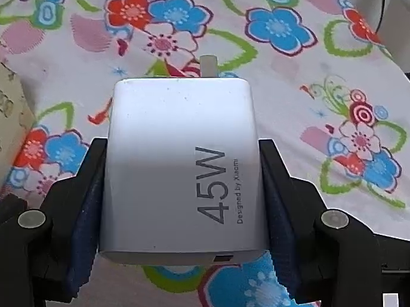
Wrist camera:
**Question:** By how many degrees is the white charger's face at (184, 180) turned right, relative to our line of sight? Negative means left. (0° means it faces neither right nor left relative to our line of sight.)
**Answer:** -3

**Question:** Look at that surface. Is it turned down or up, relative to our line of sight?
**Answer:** up

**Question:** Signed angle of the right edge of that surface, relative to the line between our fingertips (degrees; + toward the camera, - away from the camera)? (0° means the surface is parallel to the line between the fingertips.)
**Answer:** 3

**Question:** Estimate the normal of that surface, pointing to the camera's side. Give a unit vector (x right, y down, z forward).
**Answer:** x=0.01, y=-0.39, z=-0.92

